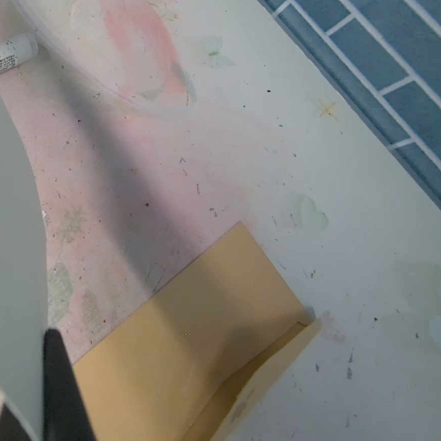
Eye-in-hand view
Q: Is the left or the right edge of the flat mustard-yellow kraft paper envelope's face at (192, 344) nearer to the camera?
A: Left.
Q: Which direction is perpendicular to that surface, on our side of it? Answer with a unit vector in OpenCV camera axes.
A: (0.59, -0.20, -0.78)
